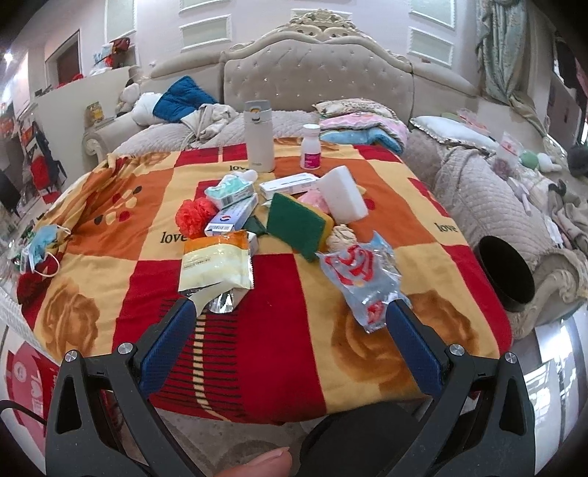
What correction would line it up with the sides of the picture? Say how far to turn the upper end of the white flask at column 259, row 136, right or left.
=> turn it 3° right
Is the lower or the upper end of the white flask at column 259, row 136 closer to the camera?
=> upper
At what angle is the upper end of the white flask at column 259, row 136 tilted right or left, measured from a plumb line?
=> 1° right
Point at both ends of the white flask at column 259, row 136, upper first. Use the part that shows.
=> column 257, row 99 and column 262, row 173
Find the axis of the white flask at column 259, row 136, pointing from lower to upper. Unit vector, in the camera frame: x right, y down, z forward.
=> (0.02, -0.71, -0.71)
